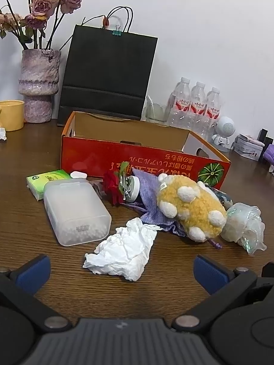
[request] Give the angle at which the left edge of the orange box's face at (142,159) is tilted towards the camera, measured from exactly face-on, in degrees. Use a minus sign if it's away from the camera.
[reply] 12
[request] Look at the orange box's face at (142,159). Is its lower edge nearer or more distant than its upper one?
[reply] More distant
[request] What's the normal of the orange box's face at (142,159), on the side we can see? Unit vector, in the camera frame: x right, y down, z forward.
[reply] [0.16, 0.52, -0.84]
